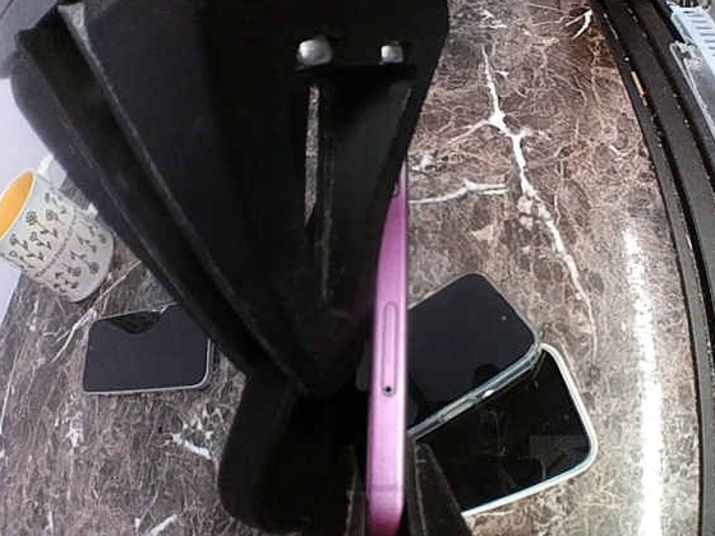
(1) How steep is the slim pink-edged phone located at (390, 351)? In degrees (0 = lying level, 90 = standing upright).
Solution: 1 degree
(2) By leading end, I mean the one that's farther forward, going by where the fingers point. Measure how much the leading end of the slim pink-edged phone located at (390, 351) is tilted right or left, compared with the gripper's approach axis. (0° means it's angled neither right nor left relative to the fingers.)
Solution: right by 5 degrees
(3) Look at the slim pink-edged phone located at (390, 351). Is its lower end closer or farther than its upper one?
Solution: closer
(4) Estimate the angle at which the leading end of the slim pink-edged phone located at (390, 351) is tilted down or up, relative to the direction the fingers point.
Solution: up by 36 degrees
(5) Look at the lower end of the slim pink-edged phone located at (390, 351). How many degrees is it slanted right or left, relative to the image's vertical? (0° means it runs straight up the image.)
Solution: left by 3 degrees
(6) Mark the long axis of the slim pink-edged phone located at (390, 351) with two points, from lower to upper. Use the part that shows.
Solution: (380, 535) and (397, 166)
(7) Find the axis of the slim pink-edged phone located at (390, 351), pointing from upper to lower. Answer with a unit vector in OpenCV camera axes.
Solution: (-0.07, 0.90, -0.42)
